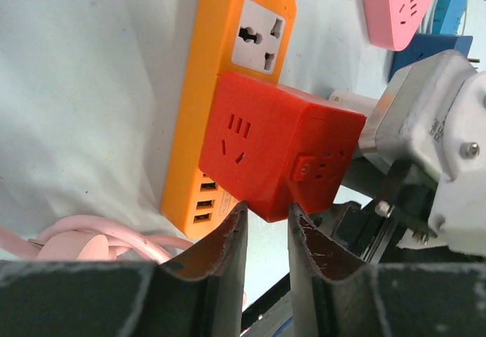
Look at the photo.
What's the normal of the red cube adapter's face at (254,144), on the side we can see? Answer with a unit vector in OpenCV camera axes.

[-0.69, 0.05, -0.72]

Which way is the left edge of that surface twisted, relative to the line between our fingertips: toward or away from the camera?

Away from the camera.

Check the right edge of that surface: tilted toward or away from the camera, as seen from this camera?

Toward the camera.

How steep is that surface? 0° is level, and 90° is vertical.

84°.

